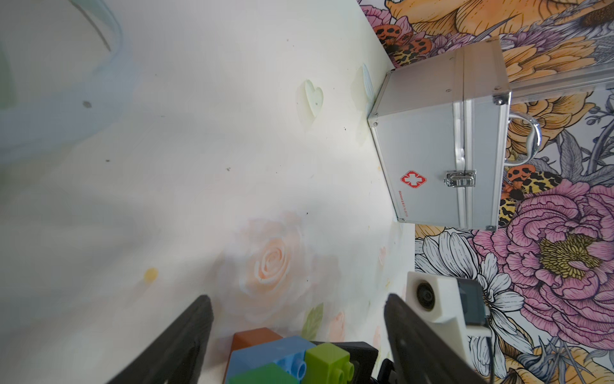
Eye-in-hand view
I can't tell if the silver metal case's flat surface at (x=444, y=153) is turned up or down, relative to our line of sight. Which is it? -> down
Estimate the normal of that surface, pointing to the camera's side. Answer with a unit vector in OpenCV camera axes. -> x=-0.41, y=0.72, z=-0.55
